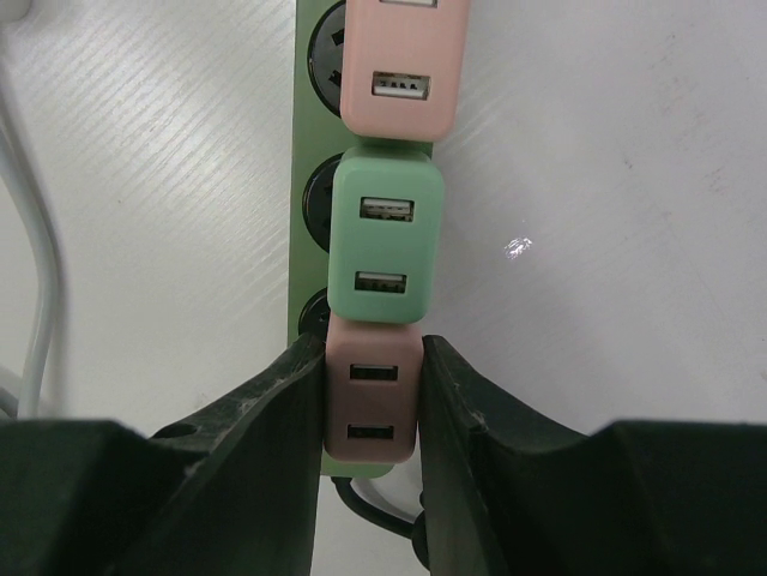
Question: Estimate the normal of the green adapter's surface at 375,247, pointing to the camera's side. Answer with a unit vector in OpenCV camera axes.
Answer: (-0.03, 0.35, -0.94)

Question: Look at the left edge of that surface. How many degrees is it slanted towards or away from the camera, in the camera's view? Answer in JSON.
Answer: {"direction": "away", "degrees": 3}

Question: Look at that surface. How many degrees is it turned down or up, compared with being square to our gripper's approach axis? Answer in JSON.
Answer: {"direction": "up", "degrees": 30}

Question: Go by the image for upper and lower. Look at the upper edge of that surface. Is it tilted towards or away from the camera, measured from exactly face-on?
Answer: Towards.

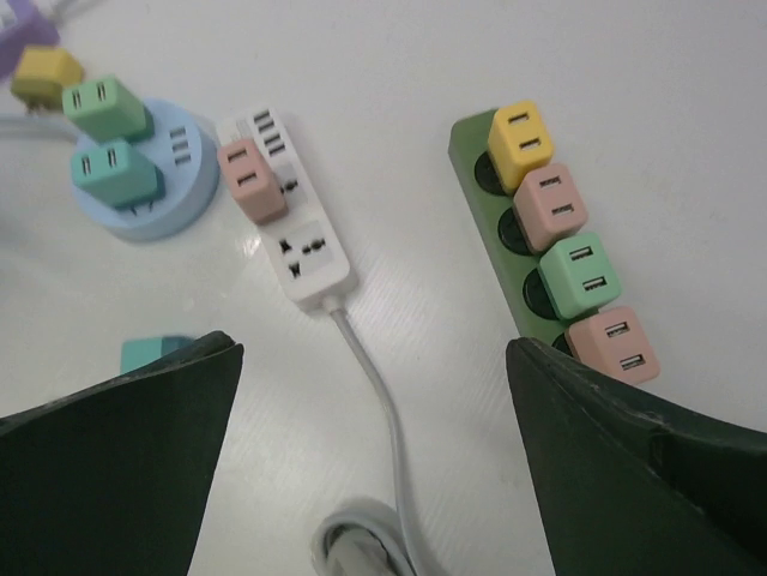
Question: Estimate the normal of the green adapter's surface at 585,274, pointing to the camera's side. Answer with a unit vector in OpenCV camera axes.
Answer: (-0.11, -0.22, -0.97)

